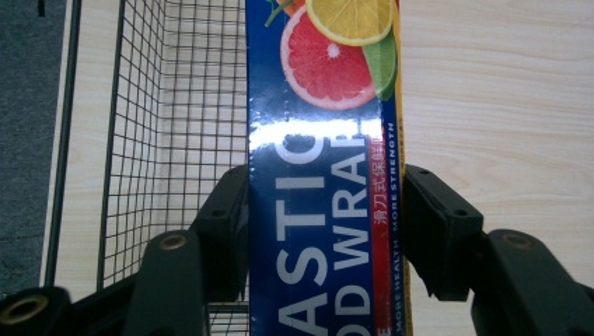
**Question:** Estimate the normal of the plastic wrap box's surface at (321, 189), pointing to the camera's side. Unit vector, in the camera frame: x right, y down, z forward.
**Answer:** (-0.03, -0.10, -0.99)

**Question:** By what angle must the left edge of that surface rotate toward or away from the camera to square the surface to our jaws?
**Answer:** turn it 2° toward the camera

